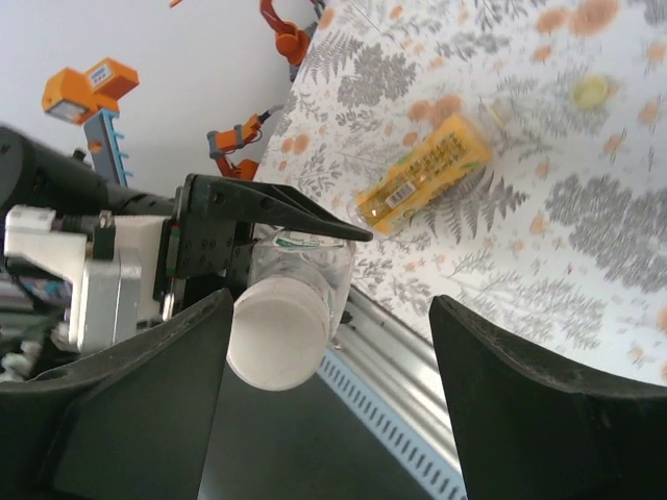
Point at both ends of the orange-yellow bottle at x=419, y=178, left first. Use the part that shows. x=366, y=223 and x=478, y=130
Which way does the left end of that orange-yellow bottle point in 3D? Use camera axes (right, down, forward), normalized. (-0.65, 0.54, 0.53)
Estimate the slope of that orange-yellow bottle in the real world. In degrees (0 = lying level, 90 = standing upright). 1 degree
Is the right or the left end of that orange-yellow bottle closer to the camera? the right end
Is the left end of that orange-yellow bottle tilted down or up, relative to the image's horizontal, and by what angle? 40 degrees down
